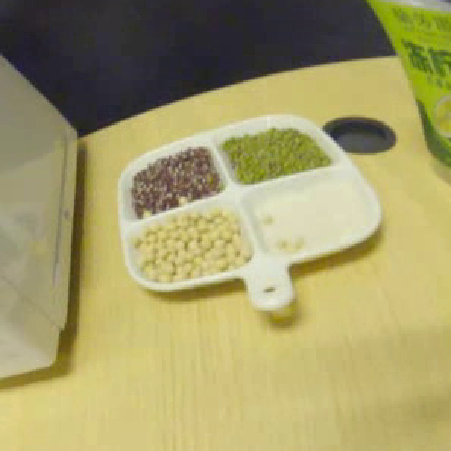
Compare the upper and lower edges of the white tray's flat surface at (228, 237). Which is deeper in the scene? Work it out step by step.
Normal (right, down, forward): x=-0.24, y=-0.56, z=-0.79
Result: upper

